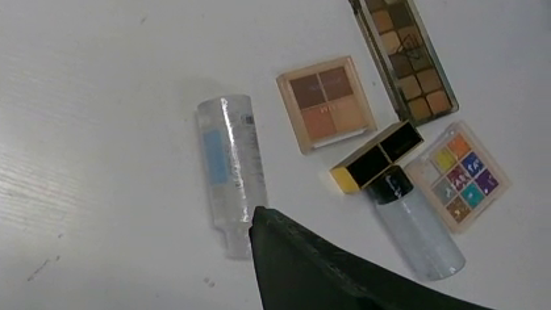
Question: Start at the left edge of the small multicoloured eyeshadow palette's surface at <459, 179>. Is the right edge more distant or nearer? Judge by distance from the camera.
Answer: More distant

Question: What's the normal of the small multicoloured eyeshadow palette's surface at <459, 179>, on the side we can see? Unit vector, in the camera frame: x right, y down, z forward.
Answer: (0.43, -0.16, -0.89)

